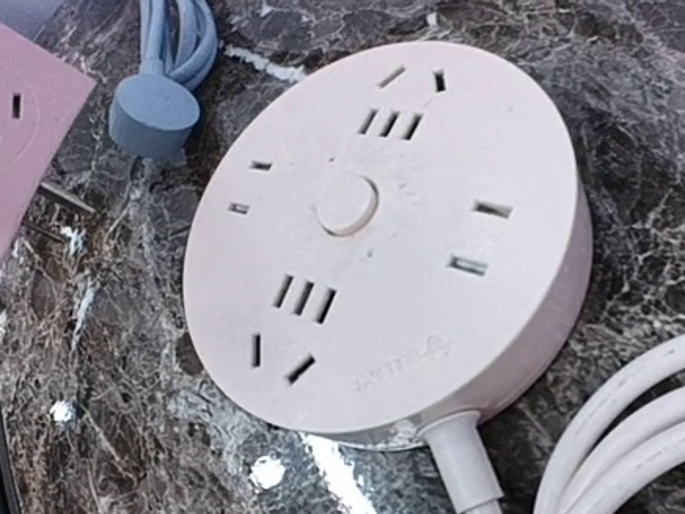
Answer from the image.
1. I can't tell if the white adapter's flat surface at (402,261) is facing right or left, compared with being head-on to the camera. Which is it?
Left.
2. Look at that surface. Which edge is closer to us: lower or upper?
Lower.
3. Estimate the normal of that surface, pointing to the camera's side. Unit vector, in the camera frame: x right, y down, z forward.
[-0.49, -0.39, -0.78]
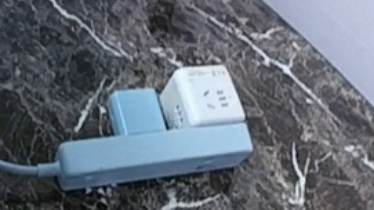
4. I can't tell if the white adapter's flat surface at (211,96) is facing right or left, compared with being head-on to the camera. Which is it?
Right.
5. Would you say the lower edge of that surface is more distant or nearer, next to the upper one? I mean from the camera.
Nearer.
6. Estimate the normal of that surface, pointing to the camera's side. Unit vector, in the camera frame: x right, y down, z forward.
[0.34, -0.49, -0.81]
